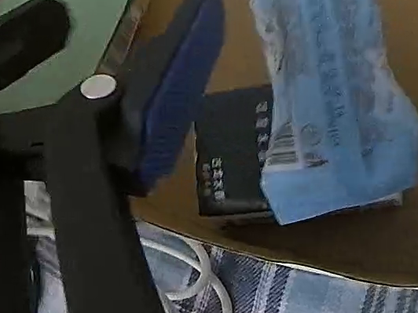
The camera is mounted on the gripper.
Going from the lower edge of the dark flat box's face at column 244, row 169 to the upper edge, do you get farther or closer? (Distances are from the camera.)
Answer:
Farther.
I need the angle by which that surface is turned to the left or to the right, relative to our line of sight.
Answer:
22 degrees to the left.
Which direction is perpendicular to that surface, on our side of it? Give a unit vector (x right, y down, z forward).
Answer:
[-0.40, -0.32, -0.86]
